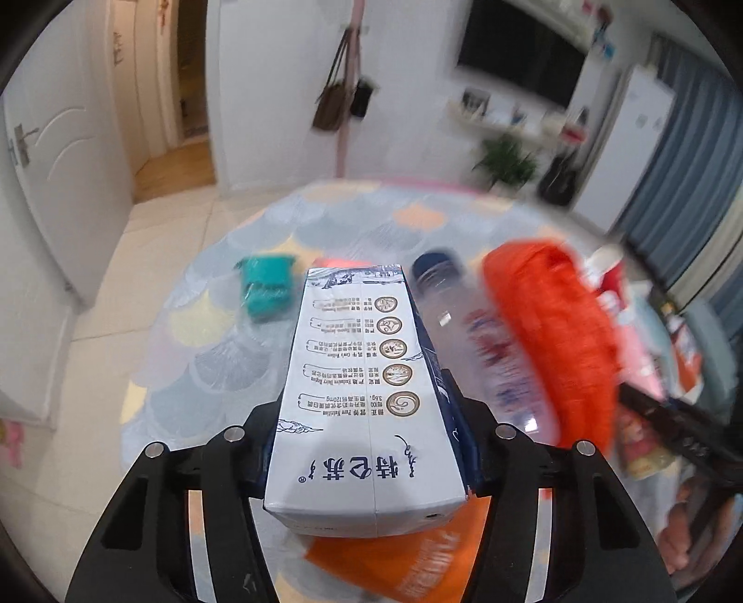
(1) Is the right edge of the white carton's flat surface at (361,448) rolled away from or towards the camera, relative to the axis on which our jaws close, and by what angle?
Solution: Towards by 1°
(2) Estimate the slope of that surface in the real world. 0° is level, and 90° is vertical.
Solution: 22°
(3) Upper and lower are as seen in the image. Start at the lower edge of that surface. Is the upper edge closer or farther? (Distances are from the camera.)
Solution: Farther
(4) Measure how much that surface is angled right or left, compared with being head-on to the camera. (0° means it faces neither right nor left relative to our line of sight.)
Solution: Left by 2°
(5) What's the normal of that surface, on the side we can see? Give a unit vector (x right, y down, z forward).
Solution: (-0.01, -0.85, -0.53)
